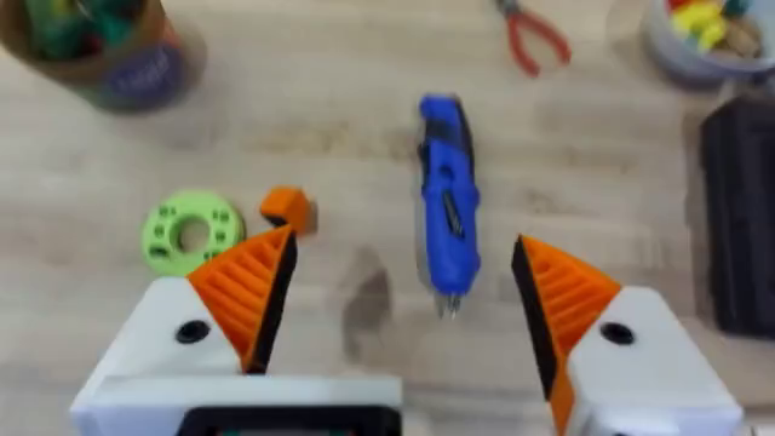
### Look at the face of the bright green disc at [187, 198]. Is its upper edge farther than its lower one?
yes

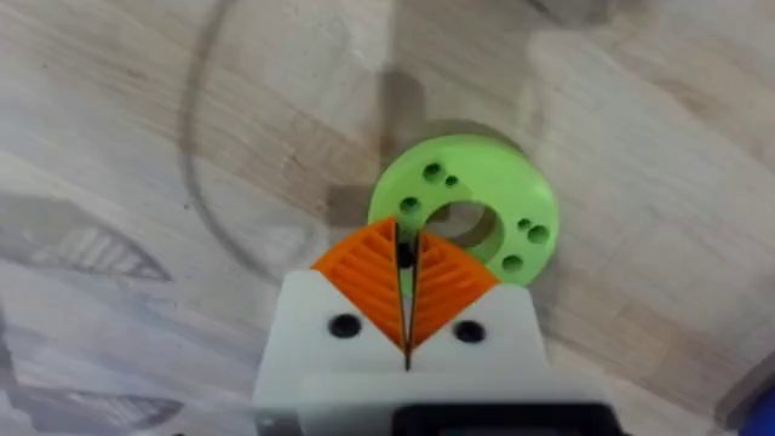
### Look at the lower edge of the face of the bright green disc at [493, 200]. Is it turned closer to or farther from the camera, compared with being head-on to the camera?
farther

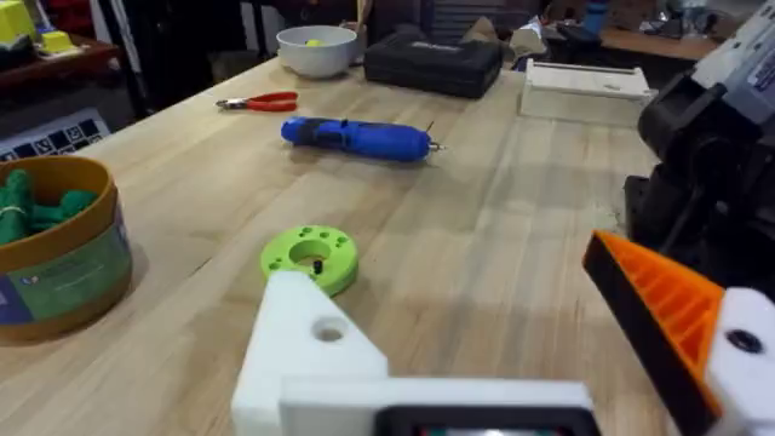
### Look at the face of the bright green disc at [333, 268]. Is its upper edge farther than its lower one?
yes

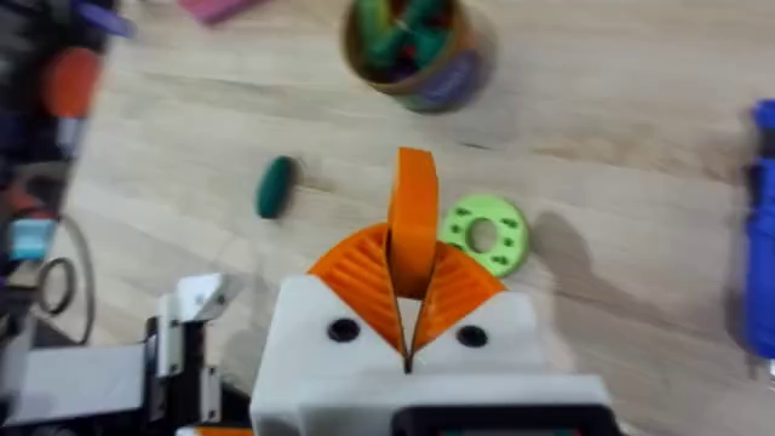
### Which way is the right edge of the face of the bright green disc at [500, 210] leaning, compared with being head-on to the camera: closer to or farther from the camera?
closer

